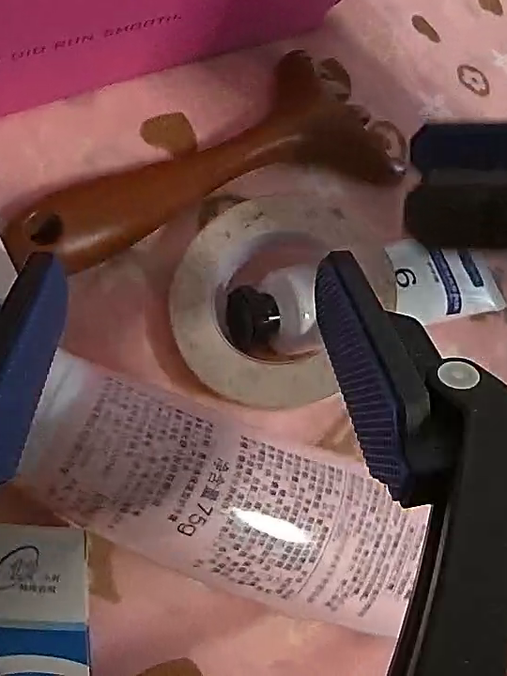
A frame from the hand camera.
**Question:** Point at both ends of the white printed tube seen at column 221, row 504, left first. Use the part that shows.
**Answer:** column 27, row 399 and column 426, row 577

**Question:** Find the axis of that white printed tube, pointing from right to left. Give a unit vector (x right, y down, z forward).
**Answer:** (-0.85, -0.48, -0.22)

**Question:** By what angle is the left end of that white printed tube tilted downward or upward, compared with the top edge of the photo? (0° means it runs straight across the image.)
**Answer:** up by 24 deg

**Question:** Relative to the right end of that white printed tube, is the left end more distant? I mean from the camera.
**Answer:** no

